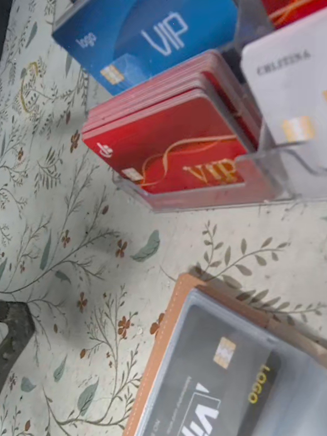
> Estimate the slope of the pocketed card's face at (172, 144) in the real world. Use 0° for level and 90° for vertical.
72 degrees
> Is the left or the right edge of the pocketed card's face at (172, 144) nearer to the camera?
right
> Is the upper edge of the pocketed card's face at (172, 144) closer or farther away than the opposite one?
closer
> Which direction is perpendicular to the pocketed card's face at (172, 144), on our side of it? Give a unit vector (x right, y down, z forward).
x=-0.40, y=0.83, z=-0.40
